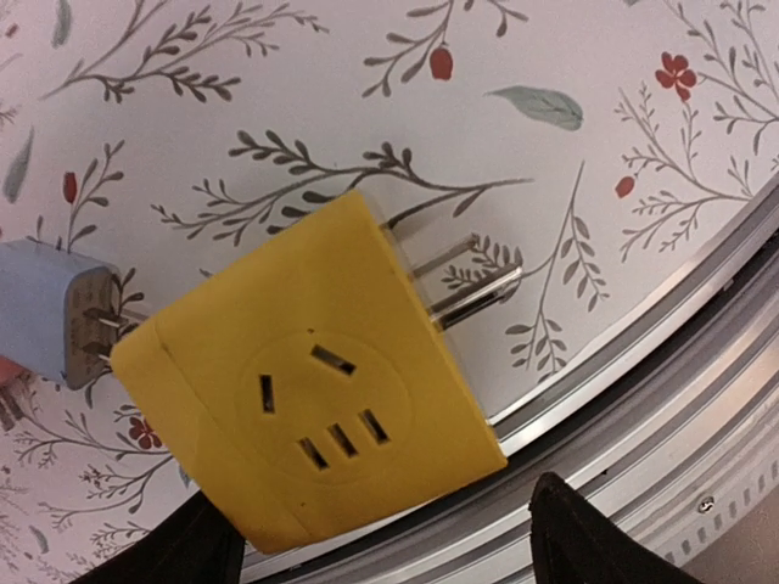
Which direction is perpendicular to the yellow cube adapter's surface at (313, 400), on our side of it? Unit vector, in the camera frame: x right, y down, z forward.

(0.02, 0.20, -0.98)

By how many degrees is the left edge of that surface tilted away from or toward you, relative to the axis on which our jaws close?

1° toward.

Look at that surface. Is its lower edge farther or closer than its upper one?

Farther.

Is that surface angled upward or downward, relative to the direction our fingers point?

Up.

